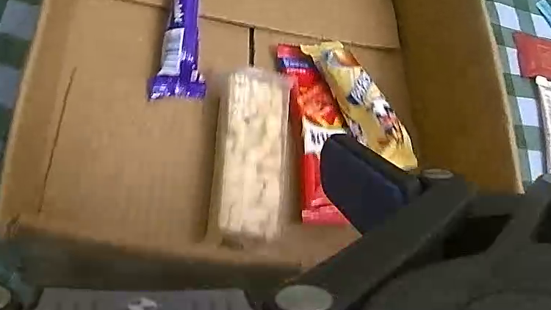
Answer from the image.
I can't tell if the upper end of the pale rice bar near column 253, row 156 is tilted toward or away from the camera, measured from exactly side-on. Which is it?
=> Away
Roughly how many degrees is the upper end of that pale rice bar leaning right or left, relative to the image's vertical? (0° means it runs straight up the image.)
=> 2° right
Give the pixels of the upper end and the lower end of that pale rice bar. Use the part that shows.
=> column 255, row 66 and column 248, row 246
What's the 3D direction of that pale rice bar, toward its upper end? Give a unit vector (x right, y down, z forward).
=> [0.00, -0.93, 0.37]
